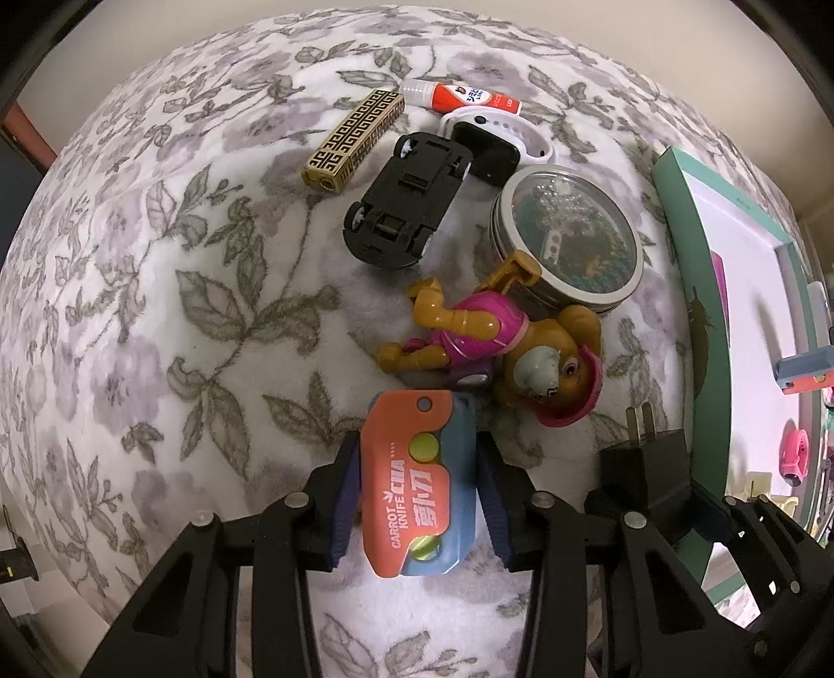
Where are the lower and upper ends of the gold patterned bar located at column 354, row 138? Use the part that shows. column 316, row 191 and column 395, row 89
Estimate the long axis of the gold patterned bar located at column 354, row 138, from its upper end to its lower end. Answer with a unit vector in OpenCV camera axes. x=-0.36, y=0.91, z=-0.19
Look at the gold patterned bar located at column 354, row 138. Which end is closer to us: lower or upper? The lower end
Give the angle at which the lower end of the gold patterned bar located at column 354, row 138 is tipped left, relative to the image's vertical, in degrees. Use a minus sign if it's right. 37
